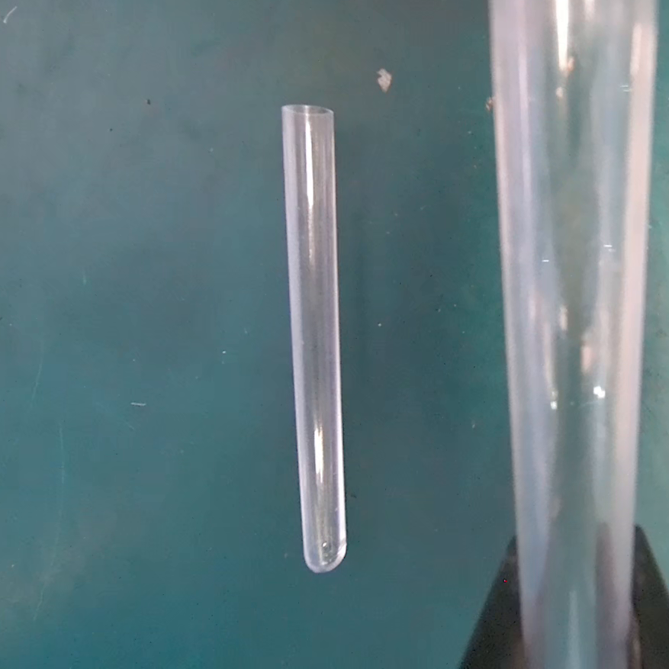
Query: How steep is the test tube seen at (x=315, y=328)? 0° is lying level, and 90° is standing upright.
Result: 0°.
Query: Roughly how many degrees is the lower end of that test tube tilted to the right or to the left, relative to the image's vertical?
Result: Right by 3°.
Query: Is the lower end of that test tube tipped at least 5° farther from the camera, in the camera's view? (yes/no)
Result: Yes.
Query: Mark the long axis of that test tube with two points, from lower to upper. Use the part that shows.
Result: (x=326, y=571) and (x=305, y=105)
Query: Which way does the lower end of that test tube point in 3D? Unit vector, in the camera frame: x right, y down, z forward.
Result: (0.07, 0.97, 0.23)
